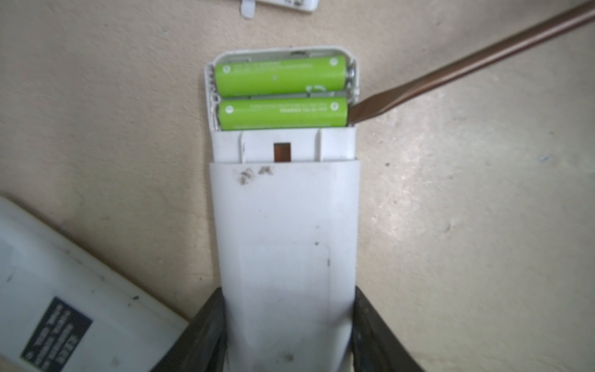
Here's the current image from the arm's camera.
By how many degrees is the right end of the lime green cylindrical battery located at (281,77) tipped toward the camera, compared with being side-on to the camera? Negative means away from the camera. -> 3
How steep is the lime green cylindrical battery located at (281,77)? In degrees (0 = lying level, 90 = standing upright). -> 1 degree
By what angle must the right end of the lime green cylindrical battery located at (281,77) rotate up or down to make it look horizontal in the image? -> turn it 4 degrees down
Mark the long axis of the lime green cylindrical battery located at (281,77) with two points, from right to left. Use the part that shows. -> (346,72) and (215,82)
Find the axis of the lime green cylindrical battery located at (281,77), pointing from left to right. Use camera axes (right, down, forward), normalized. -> x=1.00, y=-0.05, z=0.00
